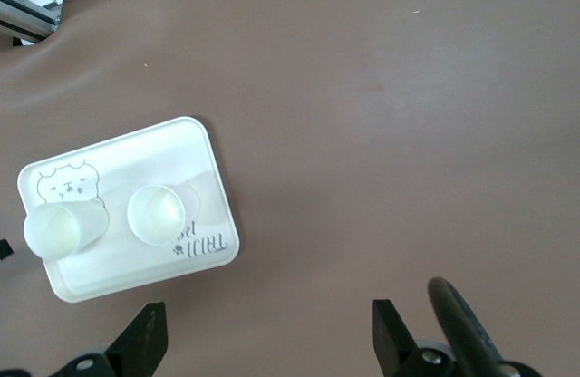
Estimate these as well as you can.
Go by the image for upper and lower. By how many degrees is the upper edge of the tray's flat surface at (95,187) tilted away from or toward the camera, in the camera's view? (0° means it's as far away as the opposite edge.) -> 8° toward the camera
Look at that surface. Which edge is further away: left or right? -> The left edge
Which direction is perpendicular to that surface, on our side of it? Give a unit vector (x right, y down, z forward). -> x=-0.10, y=0.12, z=-0.99
